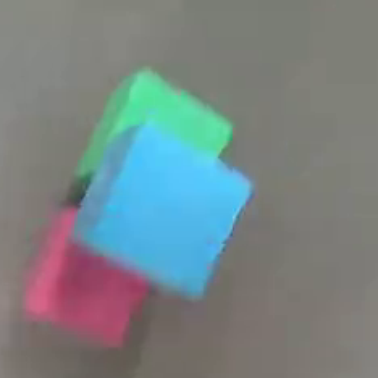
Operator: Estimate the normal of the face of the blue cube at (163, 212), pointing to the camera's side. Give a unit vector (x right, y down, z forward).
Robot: (0.36, -0.10, -0.93)
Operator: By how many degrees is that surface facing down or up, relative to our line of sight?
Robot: 4° up.
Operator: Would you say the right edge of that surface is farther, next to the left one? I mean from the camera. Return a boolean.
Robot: True
